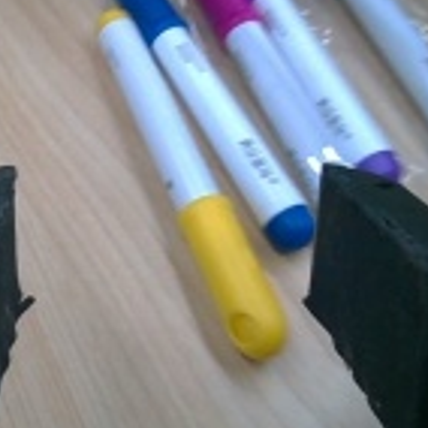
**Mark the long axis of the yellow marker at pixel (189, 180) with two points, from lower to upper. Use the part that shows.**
(271, 355) and (109, 12)

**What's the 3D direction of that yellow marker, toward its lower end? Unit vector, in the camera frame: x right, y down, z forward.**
x=0.38, y=0.80, z=-0.45

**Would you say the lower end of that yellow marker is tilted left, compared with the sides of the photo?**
no

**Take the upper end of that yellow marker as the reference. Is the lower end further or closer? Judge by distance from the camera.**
closer

